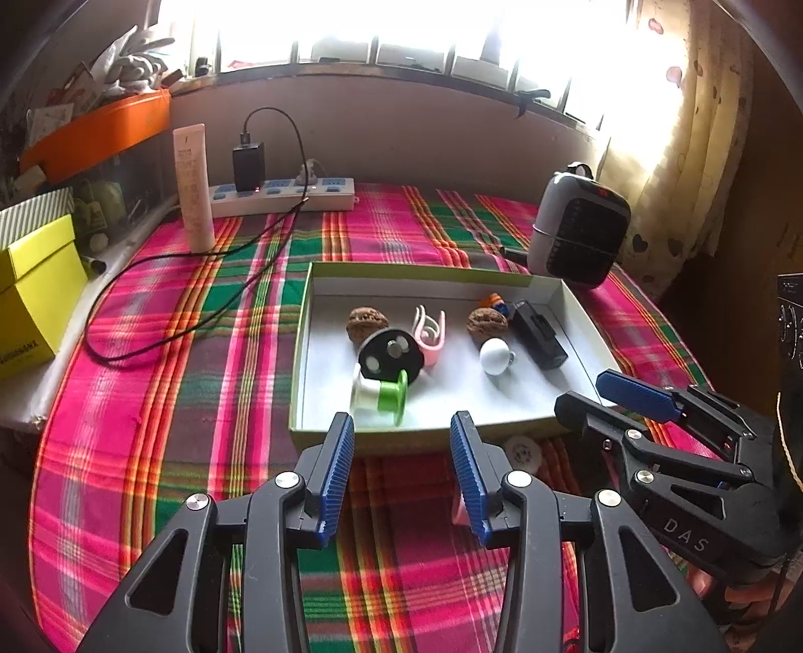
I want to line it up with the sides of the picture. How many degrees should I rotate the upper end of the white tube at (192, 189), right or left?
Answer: Turn it 7° right
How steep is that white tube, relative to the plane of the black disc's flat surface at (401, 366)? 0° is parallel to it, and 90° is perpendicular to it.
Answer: 59°
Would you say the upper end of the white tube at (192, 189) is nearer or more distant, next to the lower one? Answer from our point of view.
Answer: Nearer
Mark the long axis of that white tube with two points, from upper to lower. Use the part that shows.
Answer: (187, 126) and (204, 252)
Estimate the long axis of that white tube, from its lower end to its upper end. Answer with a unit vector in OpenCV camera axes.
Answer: x=0.11, y=-0.77, z=-0.63
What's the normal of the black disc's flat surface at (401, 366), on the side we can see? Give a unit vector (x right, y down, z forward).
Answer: x=0.43, y=-0.39, z=-0.82
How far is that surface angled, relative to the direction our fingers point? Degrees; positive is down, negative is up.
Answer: -38
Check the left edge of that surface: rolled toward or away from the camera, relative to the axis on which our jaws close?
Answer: Toward
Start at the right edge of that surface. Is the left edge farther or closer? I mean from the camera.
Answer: Closer
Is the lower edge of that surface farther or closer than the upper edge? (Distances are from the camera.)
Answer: Closer
